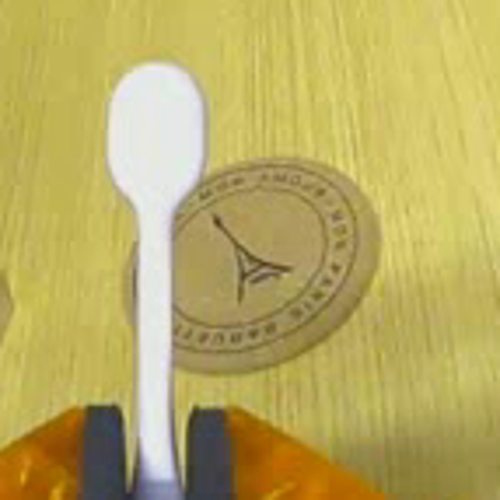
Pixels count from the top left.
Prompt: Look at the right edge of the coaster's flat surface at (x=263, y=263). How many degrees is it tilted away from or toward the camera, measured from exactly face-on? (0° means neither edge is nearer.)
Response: 25 deg toward

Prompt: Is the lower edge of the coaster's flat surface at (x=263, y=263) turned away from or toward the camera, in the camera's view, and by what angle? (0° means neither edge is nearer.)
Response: 32 deg toward

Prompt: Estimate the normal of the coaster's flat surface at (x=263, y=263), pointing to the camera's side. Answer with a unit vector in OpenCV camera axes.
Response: (-0.38, -0.50, -0.78)

